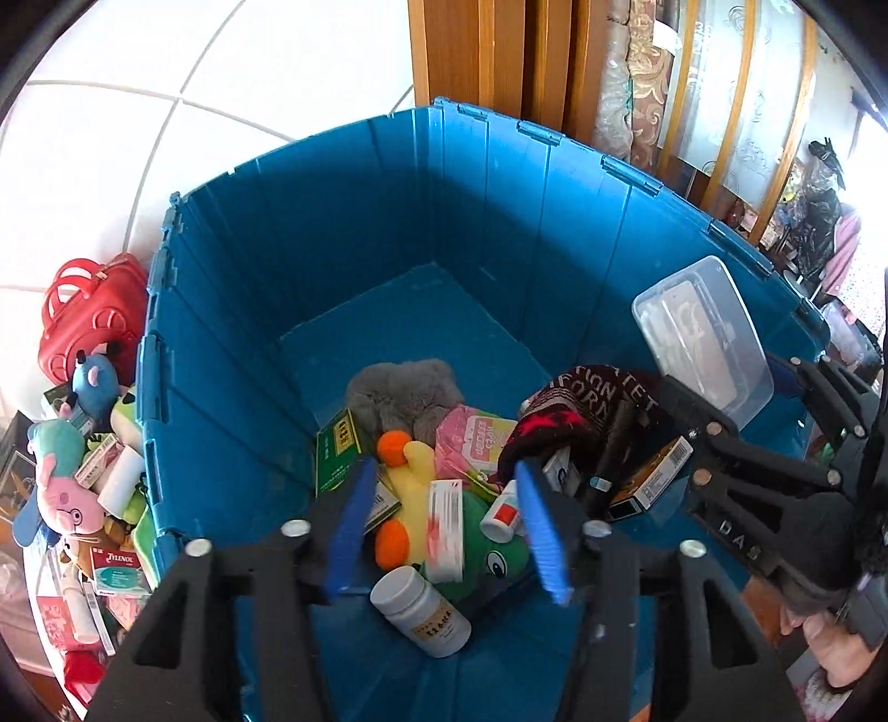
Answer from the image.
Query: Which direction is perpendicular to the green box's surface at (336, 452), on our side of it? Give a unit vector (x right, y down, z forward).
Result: (-0.54, -0.77, -0.35)
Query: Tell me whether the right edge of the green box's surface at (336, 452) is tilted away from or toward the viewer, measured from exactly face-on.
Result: toward
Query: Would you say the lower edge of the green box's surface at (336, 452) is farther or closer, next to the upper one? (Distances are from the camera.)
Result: closer
